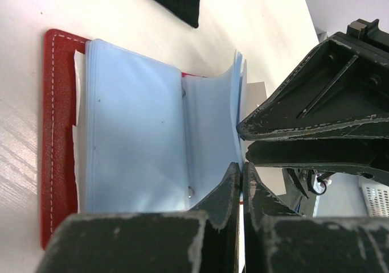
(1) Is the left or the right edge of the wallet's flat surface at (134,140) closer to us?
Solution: left
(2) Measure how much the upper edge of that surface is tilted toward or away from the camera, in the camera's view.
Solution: 4° away
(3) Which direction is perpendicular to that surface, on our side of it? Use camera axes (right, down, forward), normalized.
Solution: x=0.69, y=-0.07, z=-0.72
